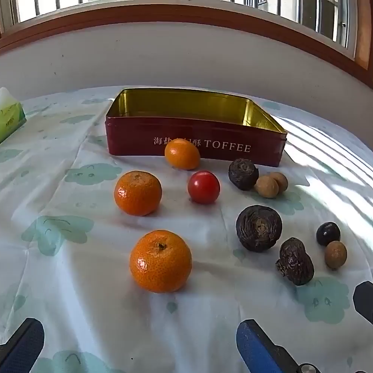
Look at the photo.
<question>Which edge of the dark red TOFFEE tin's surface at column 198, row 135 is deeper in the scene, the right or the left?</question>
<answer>right</answer>
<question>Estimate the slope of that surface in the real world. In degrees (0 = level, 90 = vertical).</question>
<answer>89 degrees</answer>
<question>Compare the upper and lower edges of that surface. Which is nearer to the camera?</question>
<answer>upper</answer>
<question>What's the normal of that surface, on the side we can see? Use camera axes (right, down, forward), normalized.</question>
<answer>(0.08, 0.58, -0.81)</answer>
